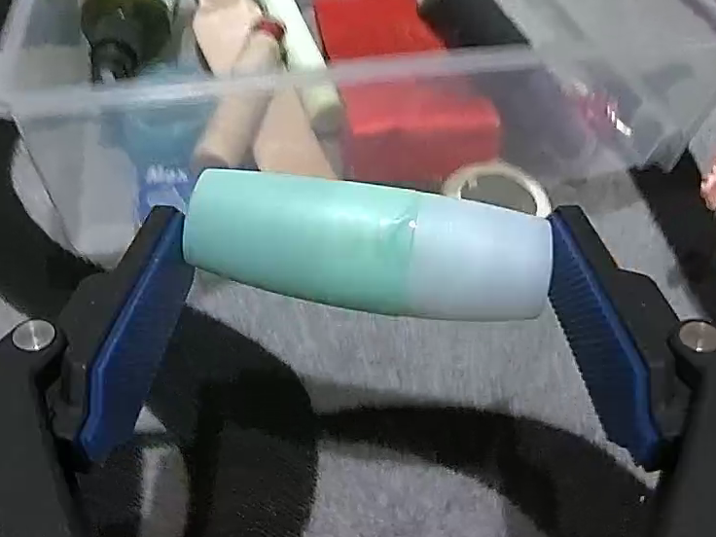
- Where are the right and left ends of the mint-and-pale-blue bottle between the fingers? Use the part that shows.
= [551, 274] and [186, 214]
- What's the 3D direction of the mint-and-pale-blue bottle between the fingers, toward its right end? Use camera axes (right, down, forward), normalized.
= (0.98, 0.17, -0.03)
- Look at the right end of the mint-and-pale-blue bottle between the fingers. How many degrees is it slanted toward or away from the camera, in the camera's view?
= 1° toward
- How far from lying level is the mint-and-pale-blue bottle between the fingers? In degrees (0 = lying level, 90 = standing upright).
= 3°
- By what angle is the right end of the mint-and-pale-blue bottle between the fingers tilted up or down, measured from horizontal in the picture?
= 9° down
